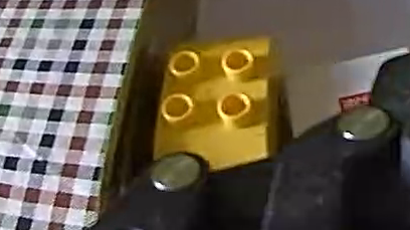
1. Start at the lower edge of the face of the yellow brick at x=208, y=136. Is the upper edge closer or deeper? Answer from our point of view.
Deeper.
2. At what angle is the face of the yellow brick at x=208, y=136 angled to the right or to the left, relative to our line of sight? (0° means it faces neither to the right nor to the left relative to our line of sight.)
17 degrees left.
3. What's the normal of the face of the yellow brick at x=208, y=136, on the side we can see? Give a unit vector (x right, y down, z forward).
[-0.24, -0.57, -0.78]
